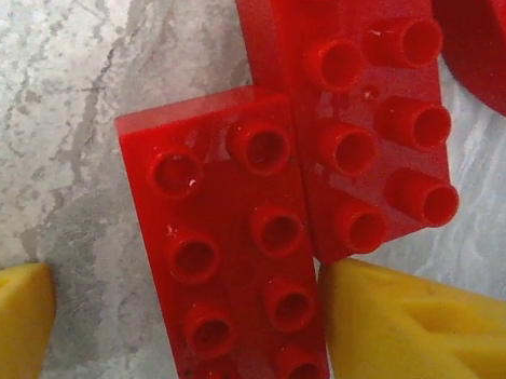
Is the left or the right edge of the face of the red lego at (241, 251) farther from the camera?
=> The right edge
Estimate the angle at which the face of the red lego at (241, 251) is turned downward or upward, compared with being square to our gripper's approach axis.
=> 14° upward
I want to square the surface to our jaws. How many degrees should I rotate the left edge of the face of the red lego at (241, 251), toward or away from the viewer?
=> Turn it 9° away from the viewer
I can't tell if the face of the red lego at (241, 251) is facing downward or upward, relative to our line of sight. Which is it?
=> Downward
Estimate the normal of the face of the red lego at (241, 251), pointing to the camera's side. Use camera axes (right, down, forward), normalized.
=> x=0.32, y=0.34, z=-0.88
